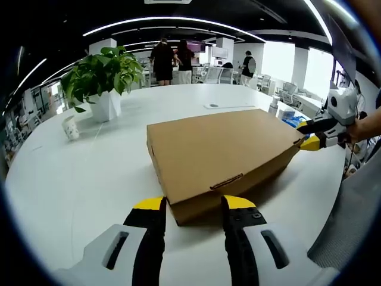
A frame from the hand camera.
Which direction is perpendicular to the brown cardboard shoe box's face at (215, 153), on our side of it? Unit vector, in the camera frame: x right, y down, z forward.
[0.00, -0.79, -0.61]
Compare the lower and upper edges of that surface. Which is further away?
upper
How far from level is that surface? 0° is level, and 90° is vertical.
1 deg
